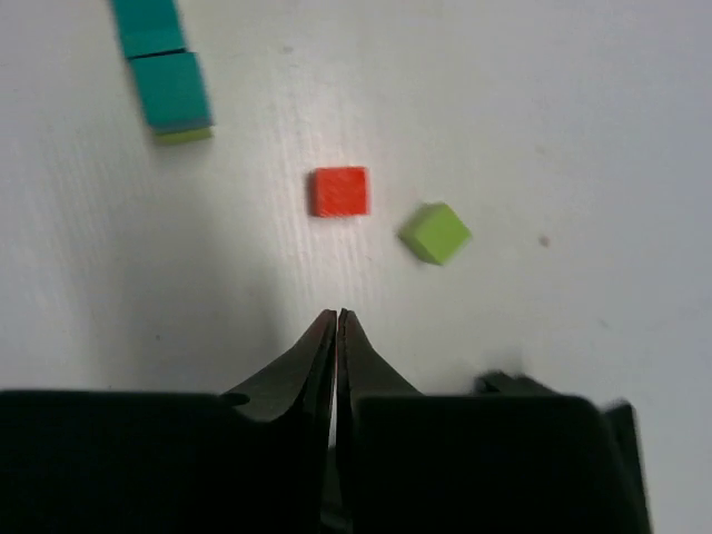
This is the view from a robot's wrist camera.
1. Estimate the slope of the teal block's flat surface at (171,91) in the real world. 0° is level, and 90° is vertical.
1°
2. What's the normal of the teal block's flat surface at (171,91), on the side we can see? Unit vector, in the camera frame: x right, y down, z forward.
[0.24, 0.11, -0.96]
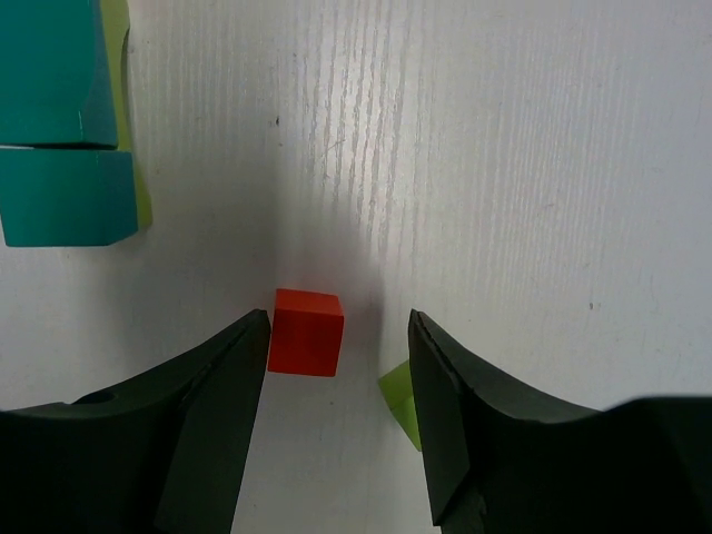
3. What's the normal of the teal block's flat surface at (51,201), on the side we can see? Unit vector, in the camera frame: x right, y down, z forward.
[0.18, 0.22, -0.96]
